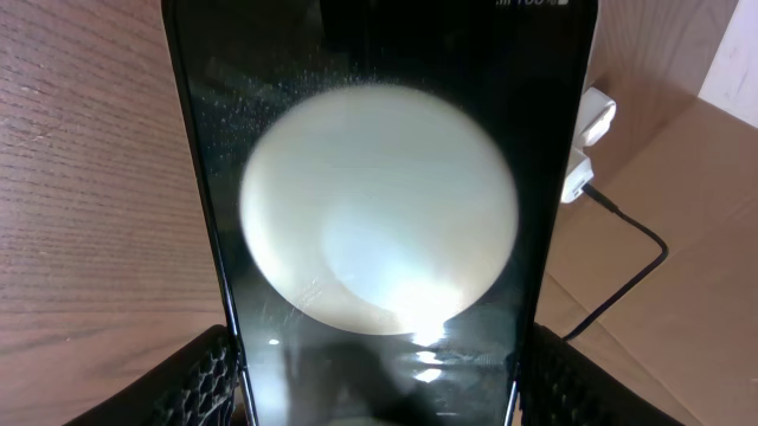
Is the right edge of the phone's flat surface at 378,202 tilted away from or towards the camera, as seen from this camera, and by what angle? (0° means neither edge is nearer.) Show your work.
Normal (right, down, forward): x=-0.04, y=0.41, z=-0.91
Result: Towards by 2°

